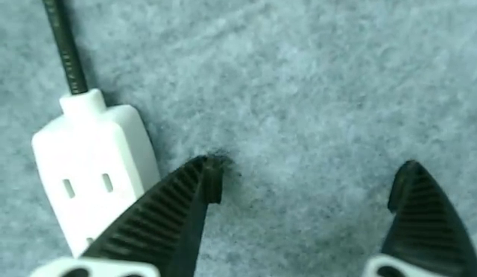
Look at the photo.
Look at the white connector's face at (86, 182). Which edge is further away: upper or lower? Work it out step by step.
Normal (right, down, forward): (-0.03, 0.47, -0.88)
Result: Lower
